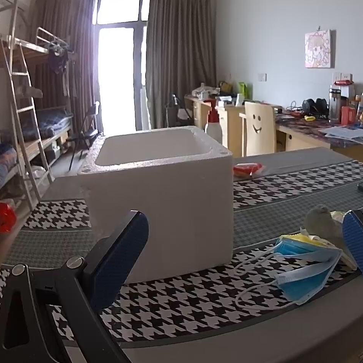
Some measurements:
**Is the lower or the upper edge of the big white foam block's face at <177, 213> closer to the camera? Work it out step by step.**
Normal (right, down, forward): [0.21, 0.39, -0.90]
Result: the upper edge

